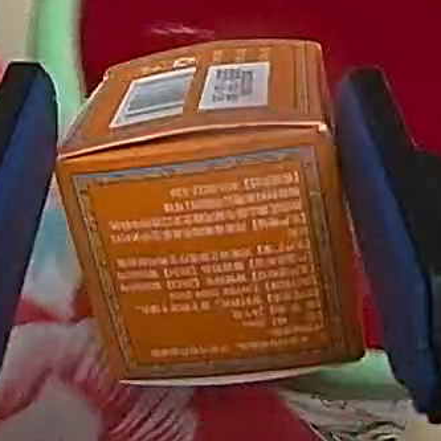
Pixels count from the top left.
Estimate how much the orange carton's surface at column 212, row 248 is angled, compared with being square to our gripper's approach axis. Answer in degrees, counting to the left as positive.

6

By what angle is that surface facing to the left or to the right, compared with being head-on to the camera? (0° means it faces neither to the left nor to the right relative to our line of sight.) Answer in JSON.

{"direction": "left", "degrees": 5}

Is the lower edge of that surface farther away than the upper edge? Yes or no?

yes

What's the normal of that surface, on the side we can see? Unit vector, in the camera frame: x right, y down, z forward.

(-0.07, 0.34, -0.94)

